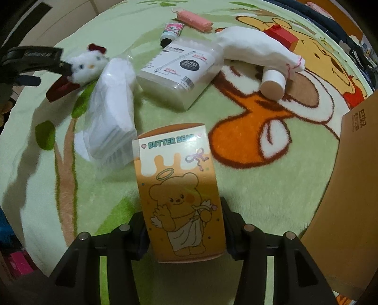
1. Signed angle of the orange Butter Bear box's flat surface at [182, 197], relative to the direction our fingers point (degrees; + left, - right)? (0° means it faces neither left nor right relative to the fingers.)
1
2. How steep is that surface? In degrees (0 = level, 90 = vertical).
7 degrees.
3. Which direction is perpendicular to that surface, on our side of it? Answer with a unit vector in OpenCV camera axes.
[0.01, -0.20, -0.98]
